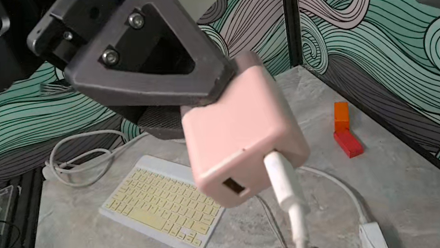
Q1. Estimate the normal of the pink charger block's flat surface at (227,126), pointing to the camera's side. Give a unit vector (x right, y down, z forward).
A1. (-0.52, -0.40, -0.75)

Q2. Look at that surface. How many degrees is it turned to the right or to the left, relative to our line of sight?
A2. left by 33°

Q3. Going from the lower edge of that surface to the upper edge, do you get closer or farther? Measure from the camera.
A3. farther

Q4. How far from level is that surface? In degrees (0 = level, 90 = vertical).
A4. 27°

